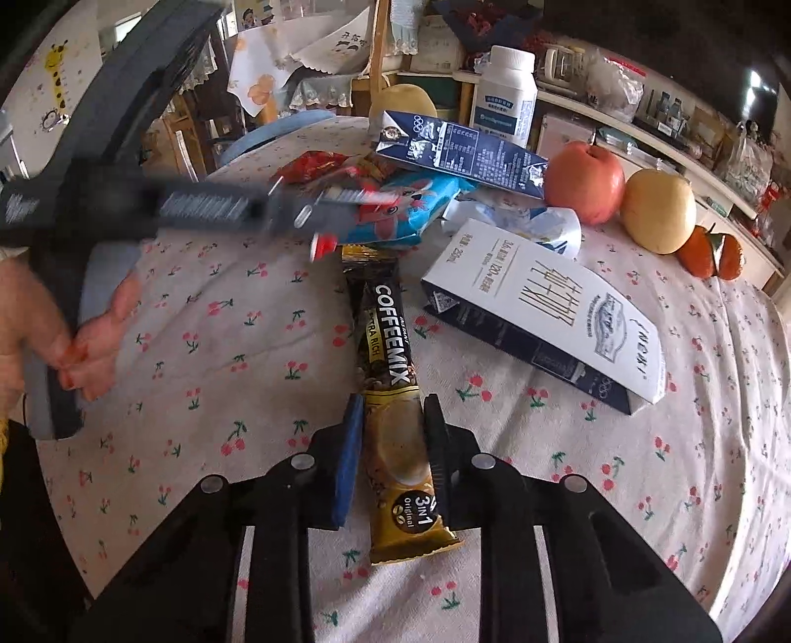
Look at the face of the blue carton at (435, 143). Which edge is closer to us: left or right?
The left edge.
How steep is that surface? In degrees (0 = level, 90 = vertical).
59°.
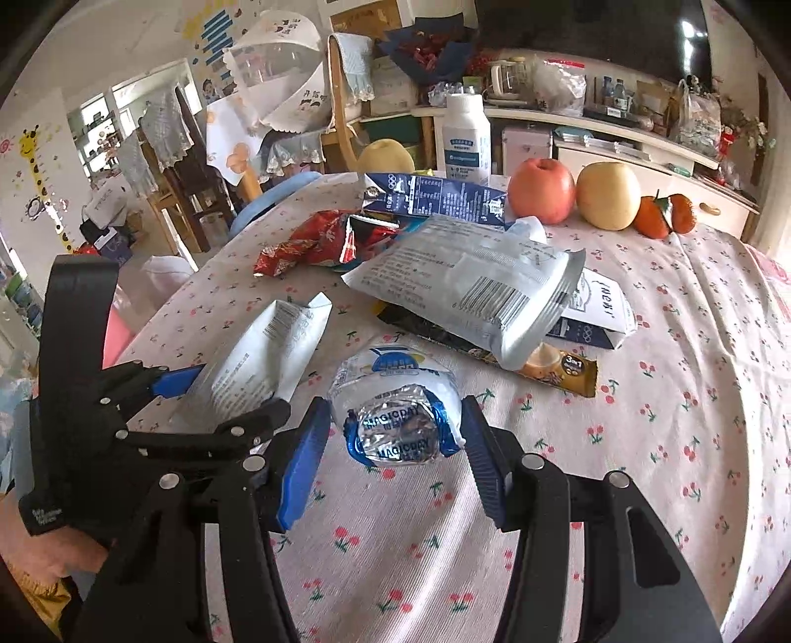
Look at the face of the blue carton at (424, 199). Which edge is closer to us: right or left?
The left edge.
